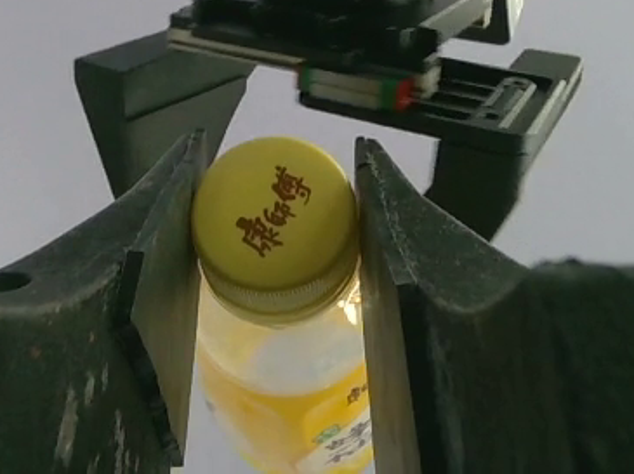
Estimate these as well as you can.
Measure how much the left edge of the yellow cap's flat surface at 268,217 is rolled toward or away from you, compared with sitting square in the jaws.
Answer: 3° toward me
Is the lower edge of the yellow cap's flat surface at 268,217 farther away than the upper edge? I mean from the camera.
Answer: no
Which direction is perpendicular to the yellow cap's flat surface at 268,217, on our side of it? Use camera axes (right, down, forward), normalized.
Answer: (0.04, -0.21, -0.98)
